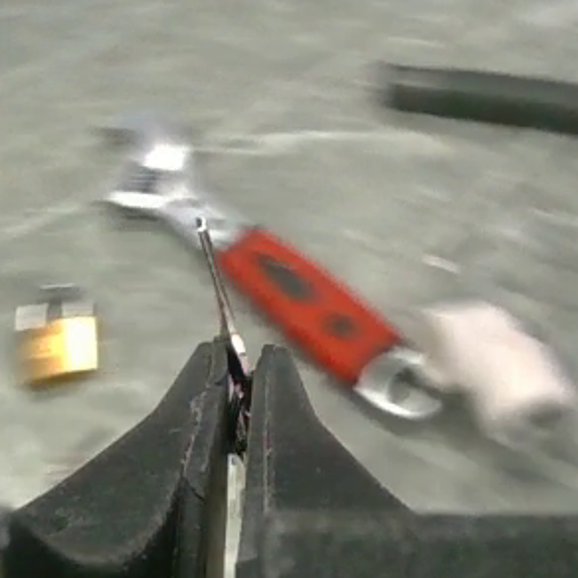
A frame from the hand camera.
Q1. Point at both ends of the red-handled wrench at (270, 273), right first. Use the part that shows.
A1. (435, 414) and (106, 133)

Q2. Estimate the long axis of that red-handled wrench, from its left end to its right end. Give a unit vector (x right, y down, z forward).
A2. [0.65, 0.56, -0.51]

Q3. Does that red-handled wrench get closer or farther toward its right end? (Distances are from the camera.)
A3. Closer

